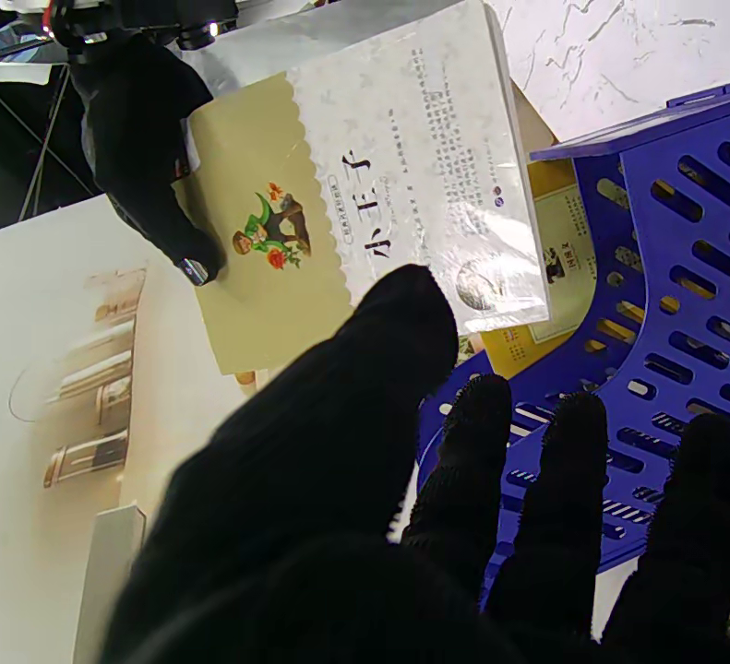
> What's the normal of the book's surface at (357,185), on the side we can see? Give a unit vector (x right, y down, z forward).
(-0.54, 0.26, -0.80)
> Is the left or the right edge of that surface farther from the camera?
the left edge
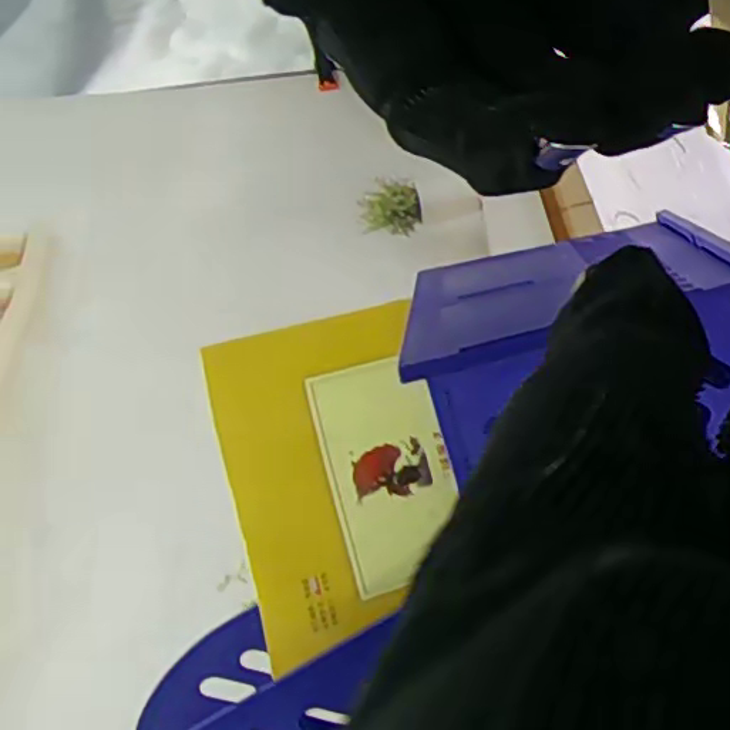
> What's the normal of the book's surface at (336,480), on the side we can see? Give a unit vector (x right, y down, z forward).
(-0.29, 0.02, -0.96)
